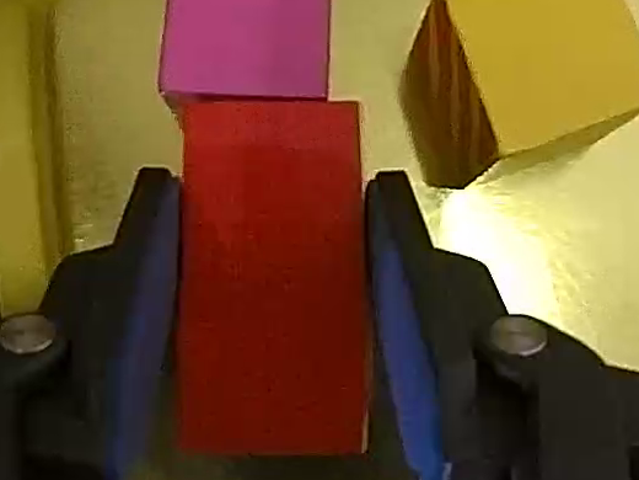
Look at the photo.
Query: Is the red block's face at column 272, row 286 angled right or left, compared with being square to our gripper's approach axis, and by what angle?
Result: Left by 6 degrees
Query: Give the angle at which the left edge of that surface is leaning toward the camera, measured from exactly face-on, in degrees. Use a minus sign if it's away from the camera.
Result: -4
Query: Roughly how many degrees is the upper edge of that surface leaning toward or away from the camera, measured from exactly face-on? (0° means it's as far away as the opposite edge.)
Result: 0 degrees
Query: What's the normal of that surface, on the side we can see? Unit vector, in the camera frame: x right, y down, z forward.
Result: (-0.01, -0.06, -1.00)
